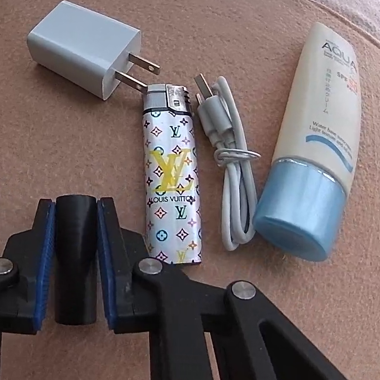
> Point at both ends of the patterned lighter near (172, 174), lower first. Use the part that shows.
(173, 265) and (165, 83)
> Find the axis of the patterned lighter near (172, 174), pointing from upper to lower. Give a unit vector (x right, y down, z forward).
x=0.06, y=0.97, z=-0.22
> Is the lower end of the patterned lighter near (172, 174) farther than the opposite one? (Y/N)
N
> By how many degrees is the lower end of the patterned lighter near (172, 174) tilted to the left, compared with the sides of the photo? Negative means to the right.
-3
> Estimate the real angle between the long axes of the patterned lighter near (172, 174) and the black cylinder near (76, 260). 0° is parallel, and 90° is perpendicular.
9 degrees
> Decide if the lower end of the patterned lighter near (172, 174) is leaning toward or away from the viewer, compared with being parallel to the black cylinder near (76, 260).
Toward
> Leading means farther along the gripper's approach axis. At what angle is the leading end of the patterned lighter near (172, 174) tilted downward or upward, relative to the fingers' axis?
Up by 51 degrees
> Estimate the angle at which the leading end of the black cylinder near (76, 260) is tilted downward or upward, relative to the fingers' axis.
Up by 59 degrees
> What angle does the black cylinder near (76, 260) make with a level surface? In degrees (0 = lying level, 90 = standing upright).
8 degrees
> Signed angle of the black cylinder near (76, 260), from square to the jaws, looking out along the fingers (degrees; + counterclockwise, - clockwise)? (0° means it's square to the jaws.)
-1
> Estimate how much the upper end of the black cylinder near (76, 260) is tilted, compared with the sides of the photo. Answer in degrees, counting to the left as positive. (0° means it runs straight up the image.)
-1
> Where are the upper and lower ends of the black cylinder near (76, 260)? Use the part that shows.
(76, 194) and (75, 325)
